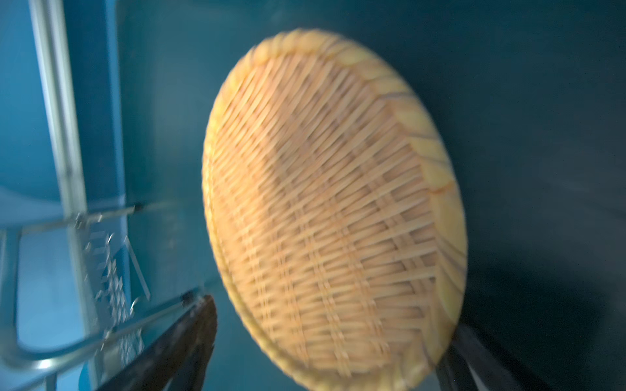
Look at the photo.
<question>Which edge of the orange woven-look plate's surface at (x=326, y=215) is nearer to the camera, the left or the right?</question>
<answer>Right.</answer>
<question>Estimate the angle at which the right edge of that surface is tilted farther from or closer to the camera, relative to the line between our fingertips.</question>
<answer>38 deg closer.</answer>
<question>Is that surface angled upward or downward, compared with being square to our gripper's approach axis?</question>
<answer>Up.</answer>
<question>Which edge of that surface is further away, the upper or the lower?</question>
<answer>Lower.</answer>
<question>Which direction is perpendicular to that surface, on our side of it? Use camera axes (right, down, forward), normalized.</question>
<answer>(-0.63, 0.12, -0.77)</answer>
